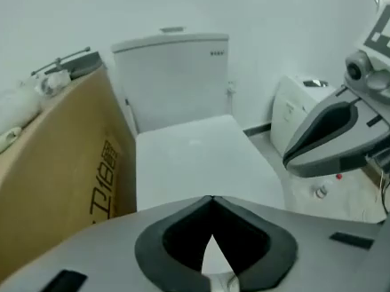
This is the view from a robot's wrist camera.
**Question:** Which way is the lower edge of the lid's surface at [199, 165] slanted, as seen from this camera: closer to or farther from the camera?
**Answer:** Closer to the camera.

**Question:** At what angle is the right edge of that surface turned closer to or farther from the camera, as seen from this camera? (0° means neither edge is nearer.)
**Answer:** Closer to the camera by 4°.

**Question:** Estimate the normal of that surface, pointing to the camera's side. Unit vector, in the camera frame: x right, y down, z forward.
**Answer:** [-0.08, -0.62, -0.78]

